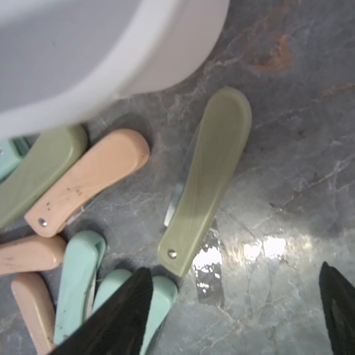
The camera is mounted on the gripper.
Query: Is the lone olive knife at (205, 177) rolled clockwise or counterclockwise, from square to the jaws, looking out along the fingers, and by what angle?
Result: clockwise by 22°
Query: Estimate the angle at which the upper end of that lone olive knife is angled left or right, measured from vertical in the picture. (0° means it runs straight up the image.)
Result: right by 20°
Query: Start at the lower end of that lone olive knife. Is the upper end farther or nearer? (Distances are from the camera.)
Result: nearer
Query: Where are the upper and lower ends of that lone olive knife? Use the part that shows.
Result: (237, 89) and (171, 273)
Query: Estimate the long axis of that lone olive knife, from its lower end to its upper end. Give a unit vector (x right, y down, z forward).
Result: [0.30, -0.88, -0.36]
